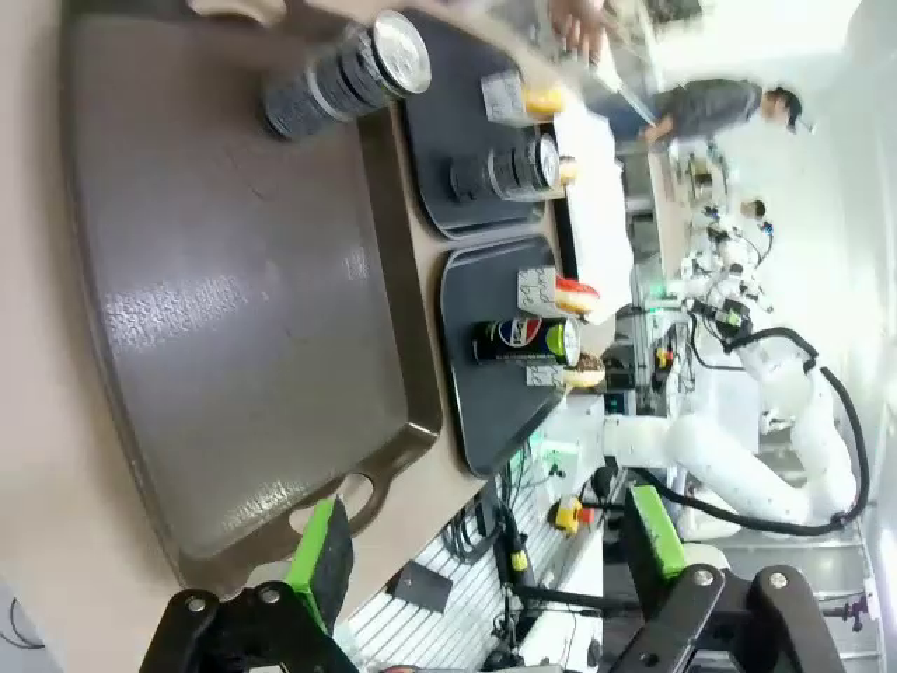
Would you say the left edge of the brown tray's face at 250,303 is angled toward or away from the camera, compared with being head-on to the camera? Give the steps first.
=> Normal (right, down, forward): x=0.84, y=-0.03, z=-0.55
Result: toward the camera
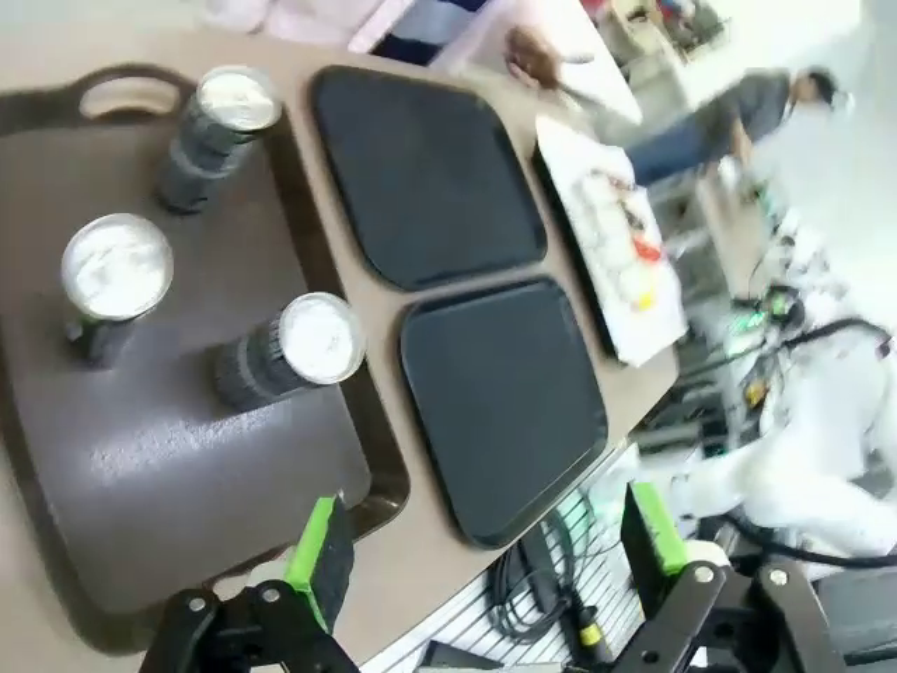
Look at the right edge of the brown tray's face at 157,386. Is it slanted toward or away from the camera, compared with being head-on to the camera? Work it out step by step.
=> Normal (right, down, forward): x=0.69, y=-0.25, z=-0.68
Result: away from the camera
